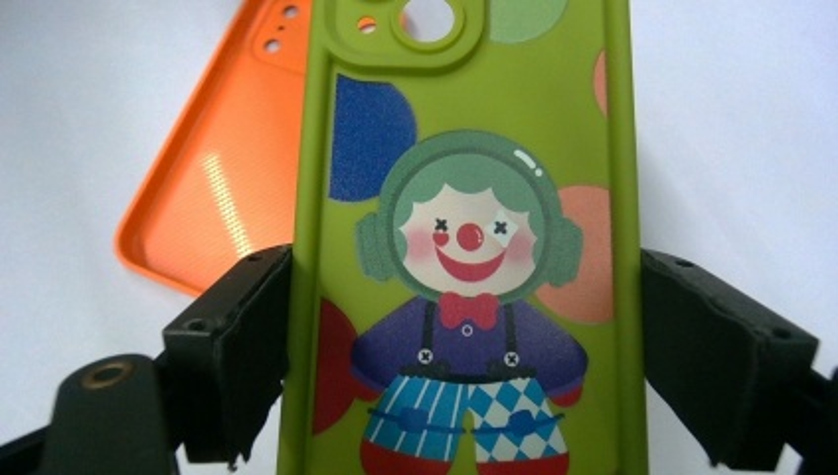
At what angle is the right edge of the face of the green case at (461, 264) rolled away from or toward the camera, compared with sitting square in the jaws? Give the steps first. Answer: Normal (right, down, forward): [-0.01, -0.16, -0.99]
Line between the fingertips: [1.00, 0.01, 0.01]
Result: 1° toward the camera
